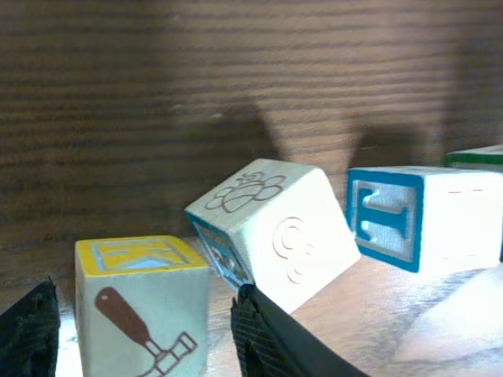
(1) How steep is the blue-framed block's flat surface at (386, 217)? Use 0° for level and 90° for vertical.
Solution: 87 degrees
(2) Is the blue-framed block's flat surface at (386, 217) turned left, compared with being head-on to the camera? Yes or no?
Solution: yes
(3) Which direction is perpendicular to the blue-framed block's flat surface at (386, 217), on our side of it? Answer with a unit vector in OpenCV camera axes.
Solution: x=-0.88, y=0.07, z=-0.47
